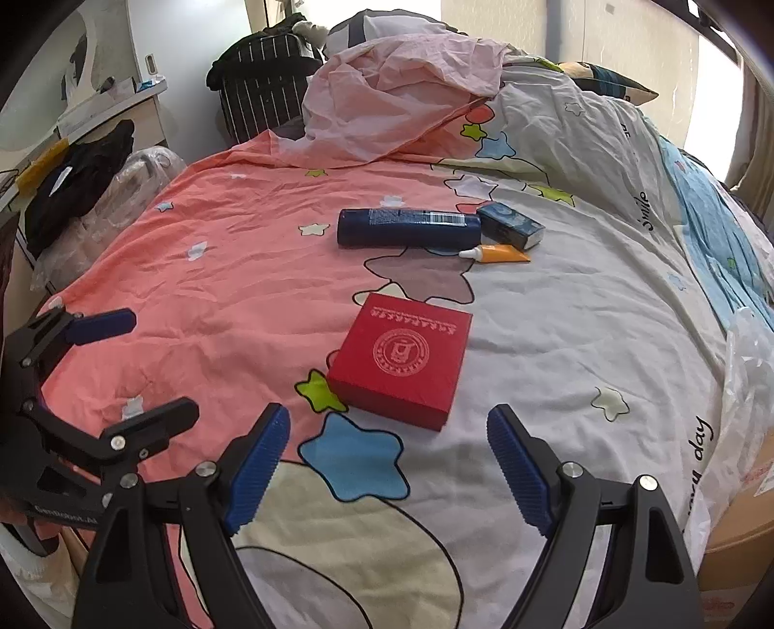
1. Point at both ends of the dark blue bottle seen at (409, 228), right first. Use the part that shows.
(480, 234) and (337, 227)
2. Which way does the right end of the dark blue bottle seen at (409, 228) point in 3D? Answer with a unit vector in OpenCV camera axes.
[0.99, 0.07, -0.11]
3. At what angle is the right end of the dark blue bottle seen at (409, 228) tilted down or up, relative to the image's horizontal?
down by 3 degrees
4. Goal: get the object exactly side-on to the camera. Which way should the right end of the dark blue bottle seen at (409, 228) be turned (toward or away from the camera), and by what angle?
turn it away from the camera by 3 degrees
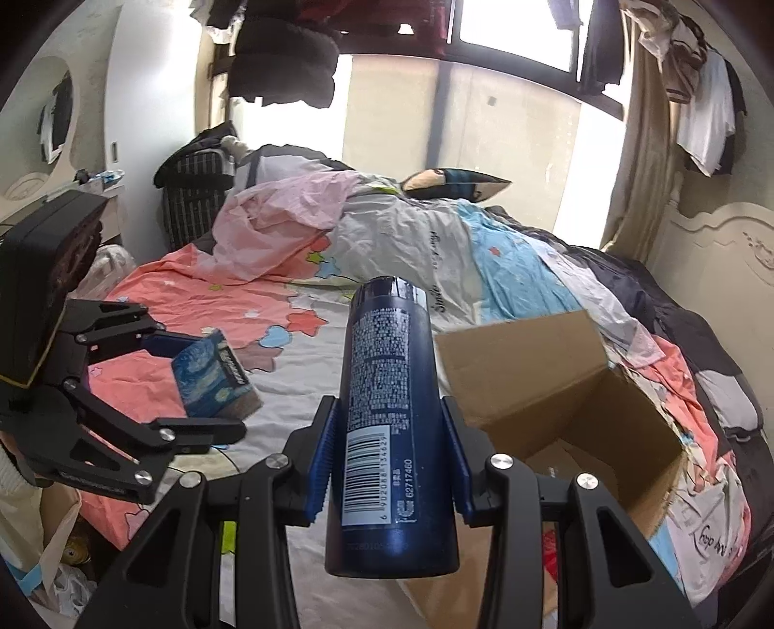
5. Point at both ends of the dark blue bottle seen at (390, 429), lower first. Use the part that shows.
(392, 578) and (388, 277)
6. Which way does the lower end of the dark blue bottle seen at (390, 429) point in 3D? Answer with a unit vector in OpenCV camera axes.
[0.01, 0.66, -0.75]
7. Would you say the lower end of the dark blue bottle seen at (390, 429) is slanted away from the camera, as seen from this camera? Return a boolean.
false
